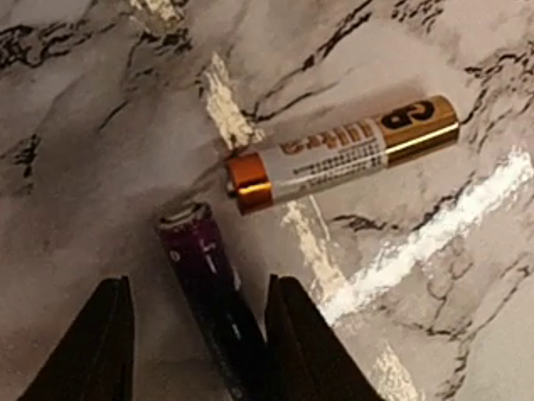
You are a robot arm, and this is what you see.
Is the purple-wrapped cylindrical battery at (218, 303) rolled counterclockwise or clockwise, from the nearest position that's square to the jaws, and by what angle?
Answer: 23 degrees CCW
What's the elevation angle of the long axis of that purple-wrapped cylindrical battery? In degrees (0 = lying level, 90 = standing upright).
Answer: 0 degrees
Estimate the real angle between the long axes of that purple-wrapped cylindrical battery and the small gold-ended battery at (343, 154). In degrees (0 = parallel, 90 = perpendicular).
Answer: 83 degrees
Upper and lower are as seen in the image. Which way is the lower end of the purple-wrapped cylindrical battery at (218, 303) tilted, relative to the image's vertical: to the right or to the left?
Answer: right
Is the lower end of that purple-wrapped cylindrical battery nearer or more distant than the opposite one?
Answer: more distant
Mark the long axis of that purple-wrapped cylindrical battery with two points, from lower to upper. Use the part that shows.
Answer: (261, 399) and (177, 207)
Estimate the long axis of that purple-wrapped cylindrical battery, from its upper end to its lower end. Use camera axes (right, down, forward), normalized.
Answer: x=0.35, y=0.89, z=0.28
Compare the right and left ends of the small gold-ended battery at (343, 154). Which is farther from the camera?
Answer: right
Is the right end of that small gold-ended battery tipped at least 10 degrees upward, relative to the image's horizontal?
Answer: yes
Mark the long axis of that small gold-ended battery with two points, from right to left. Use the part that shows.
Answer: (456, 114) and (228, 189)
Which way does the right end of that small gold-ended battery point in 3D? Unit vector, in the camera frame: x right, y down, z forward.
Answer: x=0.95, y=-0.28, z=0.11
